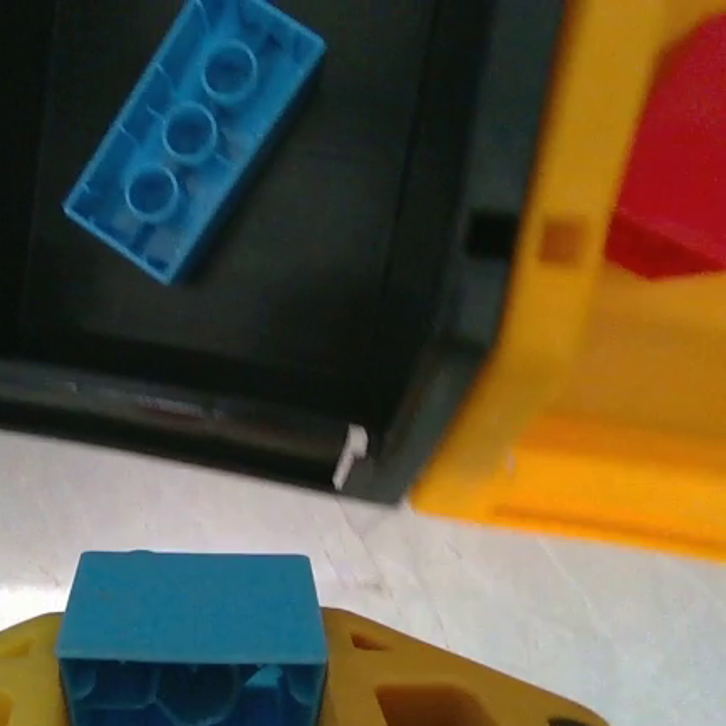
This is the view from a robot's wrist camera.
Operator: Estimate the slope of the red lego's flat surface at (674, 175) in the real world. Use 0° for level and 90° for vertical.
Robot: 3 degrees
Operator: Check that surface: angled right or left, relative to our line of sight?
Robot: Right
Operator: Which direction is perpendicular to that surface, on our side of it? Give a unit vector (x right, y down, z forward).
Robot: x=0.10, y=0.07, z=-0.99
